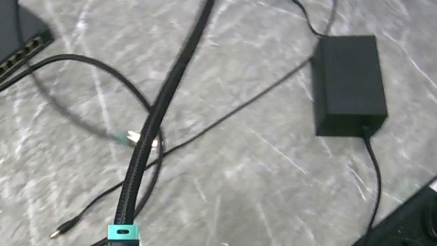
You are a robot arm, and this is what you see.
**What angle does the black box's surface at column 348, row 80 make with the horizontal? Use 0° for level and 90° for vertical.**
0°

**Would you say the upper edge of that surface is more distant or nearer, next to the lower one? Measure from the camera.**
more distant

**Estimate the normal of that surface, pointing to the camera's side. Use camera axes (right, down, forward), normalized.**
x=0.05, y=-0.59, z=-0.80

